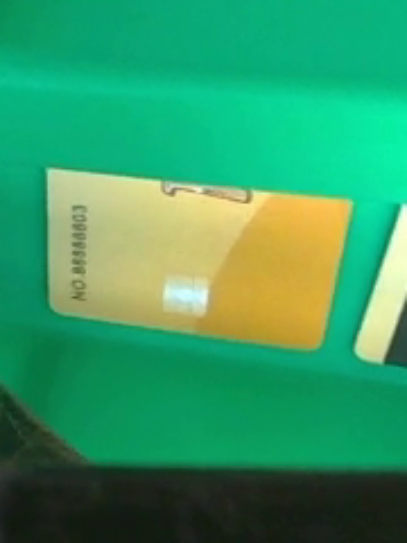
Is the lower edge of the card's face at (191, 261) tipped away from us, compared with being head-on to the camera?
Yes.
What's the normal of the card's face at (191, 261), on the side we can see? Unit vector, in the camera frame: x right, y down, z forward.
x=-0.07, y=0.69, z=-0.72
